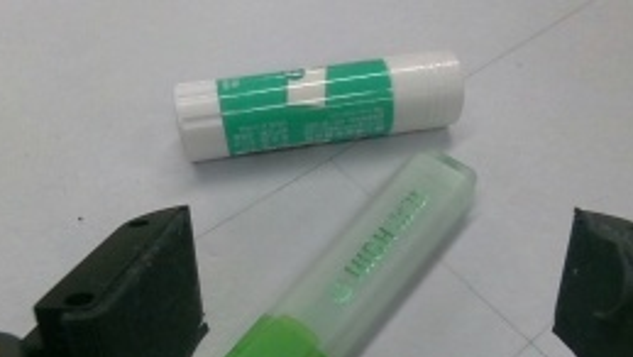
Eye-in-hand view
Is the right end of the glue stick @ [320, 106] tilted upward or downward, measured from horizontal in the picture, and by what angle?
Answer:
8 deg upward
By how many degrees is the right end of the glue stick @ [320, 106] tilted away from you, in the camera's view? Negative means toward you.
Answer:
9
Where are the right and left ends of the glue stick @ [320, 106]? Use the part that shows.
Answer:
[463, 87] and [177, 127]
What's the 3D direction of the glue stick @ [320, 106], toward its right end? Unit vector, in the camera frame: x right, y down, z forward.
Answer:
(0.98, -0.16, 0.12)
